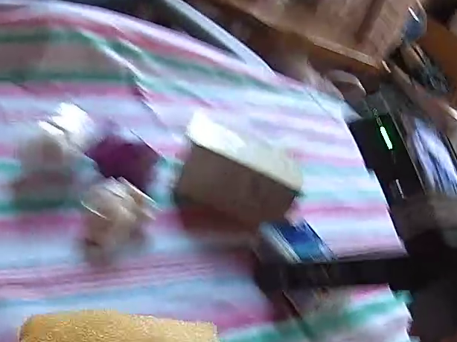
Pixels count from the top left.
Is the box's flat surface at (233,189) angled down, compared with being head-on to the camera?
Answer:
yes
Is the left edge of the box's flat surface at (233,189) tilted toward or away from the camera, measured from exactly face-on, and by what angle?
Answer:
away from the camera by 6°
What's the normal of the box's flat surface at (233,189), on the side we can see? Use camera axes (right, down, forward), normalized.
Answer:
[-0.09, 0.48, -0.87]
